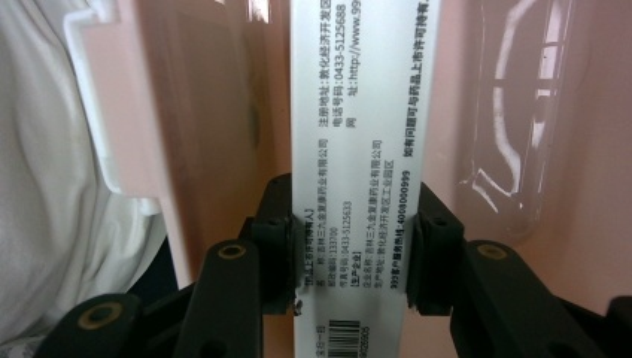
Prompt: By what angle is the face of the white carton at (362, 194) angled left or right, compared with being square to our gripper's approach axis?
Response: left by 1°

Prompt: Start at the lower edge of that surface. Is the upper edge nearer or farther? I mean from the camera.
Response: nearer

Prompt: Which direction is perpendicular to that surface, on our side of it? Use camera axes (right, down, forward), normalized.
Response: x=-0.01, y=0.28, z=-0.96

